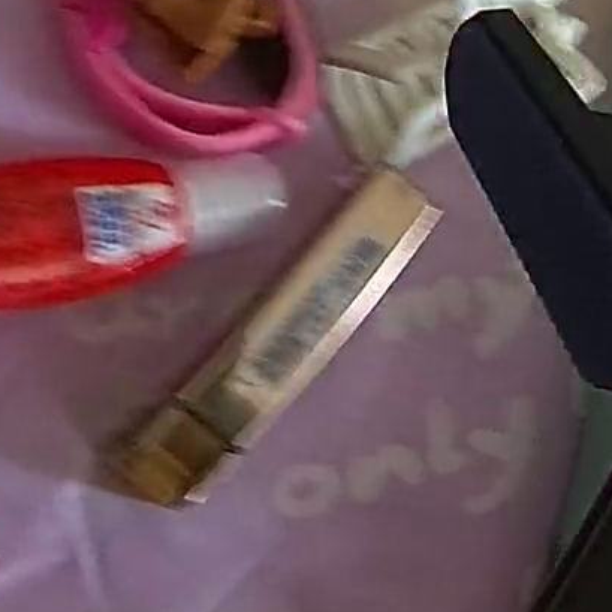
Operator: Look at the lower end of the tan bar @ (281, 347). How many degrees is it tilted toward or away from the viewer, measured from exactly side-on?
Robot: 17° toward
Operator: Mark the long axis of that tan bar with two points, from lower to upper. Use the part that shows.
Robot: (133, 501) and (415, 181)
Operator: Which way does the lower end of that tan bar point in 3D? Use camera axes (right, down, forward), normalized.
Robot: x=-0.59, y=0.74, z=-0.33
